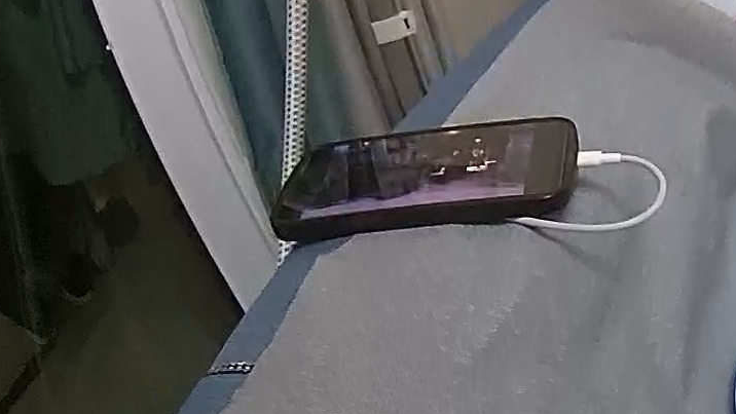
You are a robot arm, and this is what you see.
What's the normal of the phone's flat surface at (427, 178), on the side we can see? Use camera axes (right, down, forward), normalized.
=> x=-0.27, y=-0.79, z=-0.54
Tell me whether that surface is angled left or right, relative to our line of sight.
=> left
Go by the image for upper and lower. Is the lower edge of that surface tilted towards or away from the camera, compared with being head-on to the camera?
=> towards
